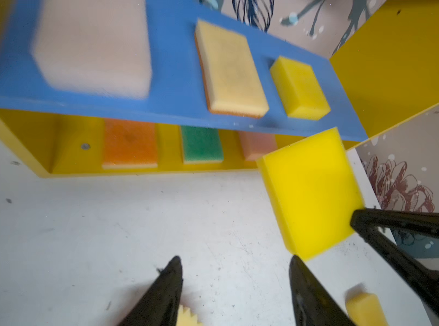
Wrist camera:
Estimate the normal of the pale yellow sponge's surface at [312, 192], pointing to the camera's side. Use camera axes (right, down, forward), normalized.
[0.05, -0.06, -1.00]
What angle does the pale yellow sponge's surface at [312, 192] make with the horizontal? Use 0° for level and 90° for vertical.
29 deg
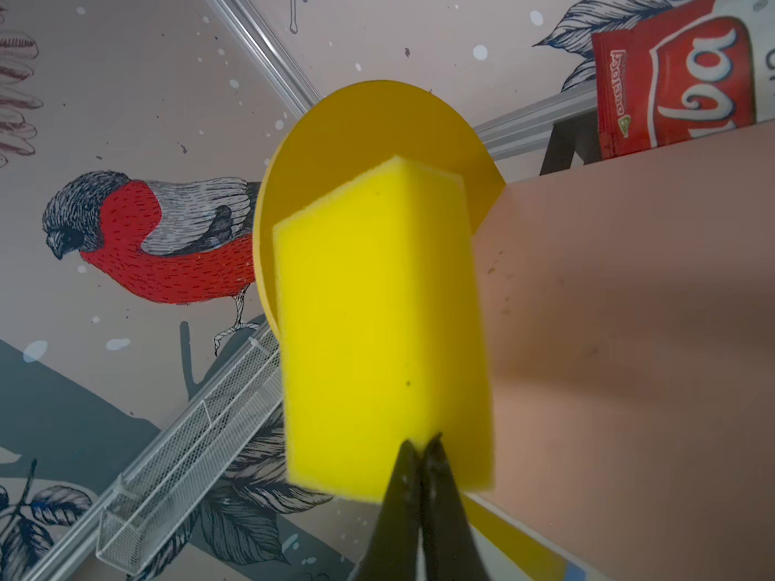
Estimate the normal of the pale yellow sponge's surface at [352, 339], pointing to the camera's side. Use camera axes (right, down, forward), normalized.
[-0.71, 0.05, -0.71]
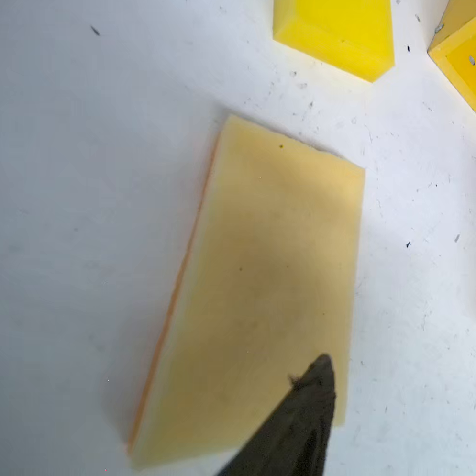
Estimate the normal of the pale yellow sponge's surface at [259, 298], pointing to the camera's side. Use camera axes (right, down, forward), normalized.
[0.30, -0.16, -0.94]
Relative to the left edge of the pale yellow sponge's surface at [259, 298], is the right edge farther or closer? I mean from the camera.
farther
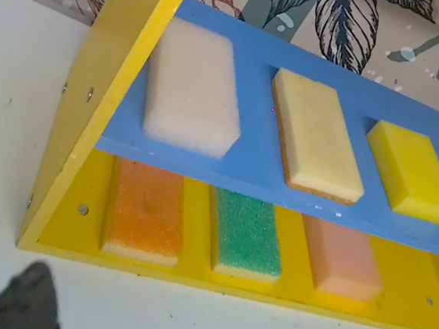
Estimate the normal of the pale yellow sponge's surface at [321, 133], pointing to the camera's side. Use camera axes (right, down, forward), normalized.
[0.48, -0.54, -0.69]
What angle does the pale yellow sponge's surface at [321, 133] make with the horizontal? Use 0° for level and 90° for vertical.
1 deg
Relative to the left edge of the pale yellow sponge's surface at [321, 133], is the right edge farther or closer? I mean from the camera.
farther
